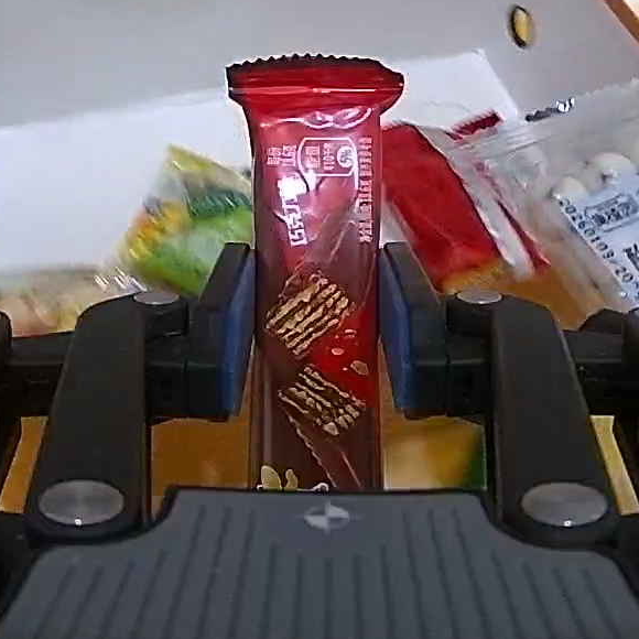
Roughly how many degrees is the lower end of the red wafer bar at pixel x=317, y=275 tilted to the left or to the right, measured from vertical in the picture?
0 degrees.
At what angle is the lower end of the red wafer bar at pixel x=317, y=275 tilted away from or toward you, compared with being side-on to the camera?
12 degrees toward.
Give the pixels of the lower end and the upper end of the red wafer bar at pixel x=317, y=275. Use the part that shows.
x=317, y=493 and x=318, y=55
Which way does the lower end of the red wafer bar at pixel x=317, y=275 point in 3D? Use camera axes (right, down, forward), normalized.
[0.00, 0.99, -0.14]
